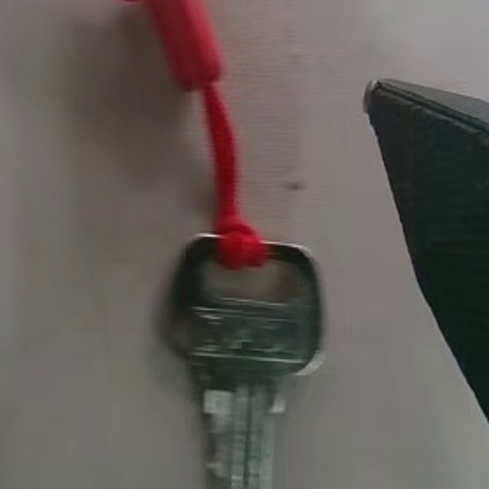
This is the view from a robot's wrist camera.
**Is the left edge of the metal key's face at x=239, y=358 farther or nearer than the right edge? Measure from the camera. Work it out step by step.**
Normal (right, down, forward): (0.19, -0.11, -0.97)
Result: Nearer.

